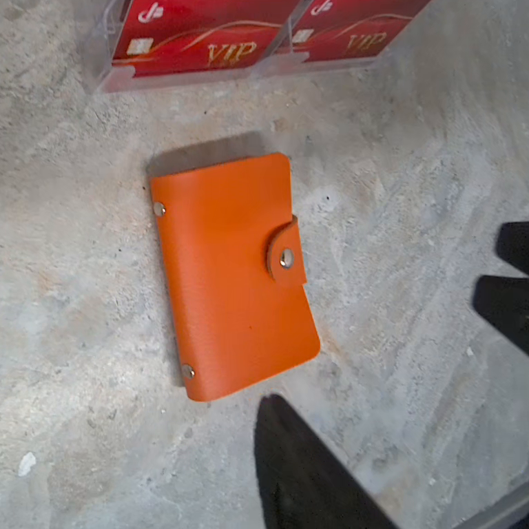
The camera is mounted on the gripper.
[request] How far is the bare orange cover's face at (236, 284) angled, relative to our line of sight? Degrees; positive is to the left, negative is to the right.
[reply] -36
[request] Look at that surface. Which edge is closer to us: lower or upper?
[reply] the upper edge
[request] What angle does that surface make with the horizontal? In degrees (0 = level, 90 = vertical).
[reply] 2 degrees
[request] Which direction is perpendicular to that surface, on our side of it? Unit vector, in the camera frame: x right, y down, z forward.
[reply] [0.63, 0.12, -0.77]
